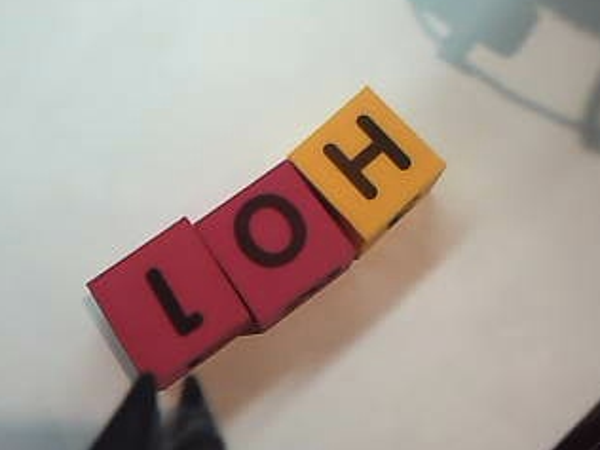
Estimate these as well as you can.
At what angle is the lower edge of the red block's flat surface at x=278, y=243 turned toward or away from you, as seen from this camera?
toward by 11 deg

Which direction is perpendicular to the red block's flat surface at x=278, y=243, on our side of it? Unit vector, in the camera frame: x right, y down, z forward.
[0.01, -0.21, -0.98]

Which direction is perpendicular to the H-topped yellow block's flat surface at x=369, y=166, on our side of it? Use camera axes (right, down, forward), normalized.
[0.00, -0.23, -0.97]

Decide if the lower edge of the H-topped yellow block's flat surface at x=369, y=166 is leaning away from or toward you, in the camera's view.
toward

